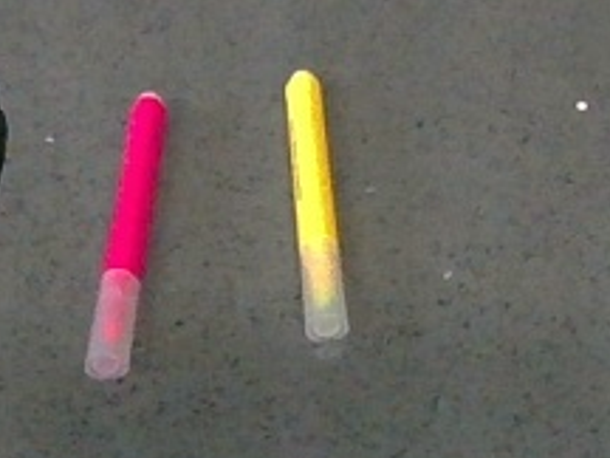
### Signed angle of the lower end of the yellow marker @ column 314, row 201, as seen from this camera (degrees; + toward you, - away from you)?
41

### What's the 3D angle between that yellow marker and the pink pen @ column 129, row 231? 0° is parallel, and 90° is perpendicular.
4°

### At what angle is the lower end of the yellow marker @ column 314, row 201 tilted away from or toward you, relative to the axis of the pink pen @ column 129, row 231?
0°

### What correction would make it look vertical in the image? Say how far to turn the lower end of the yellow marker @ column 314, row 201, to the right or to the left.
Turn it left by 6°

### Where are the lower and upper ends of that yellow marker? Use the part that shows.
column 327, row 340 and column 301, row 71

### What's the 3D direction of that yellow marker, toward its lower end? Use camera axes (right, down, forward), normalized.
(0.08, 0.77, -0.63)

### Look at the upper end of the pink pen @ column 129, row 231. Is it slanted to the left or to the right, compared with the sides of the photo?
Right

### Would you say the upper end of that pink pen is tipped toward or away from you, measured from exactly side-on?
Away

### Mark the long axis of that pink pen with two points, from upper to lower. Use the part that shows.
column 151, row 94 and column 105, row 380

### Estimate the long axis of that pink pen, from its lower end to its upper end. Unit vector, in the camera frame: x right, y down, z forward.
(0.00, -0.78, 0.63)

